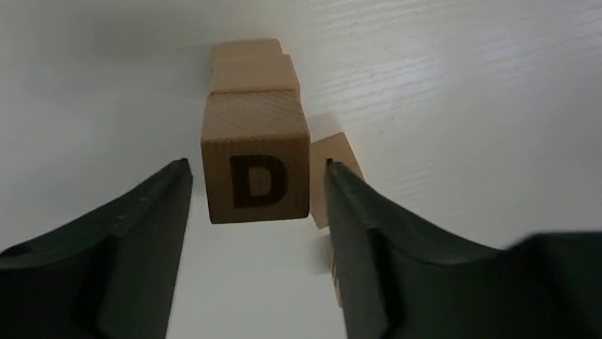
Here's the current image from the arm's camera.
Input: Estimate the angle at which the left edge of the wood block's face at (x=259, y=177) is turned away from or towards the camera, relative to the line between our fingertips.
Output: towards by 4 deg
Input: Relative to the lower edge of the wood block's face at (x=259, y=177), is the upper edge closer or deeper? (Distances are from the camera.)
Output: closer
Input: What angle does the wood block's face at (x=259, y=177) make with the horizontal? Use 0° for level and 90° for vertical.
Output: 2 deg
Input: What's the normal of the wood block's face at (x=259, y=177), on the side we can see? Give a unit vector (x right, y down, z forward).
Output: [0.12, 0.53, -0.84]
